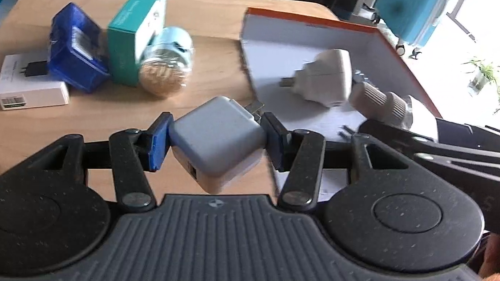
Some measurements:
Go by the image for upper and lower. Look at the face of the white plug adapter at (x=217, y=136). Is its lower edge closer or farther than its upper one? Closer
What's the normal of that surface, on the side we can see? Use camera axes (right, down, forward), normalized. (0.11, -0.52, -0.84)
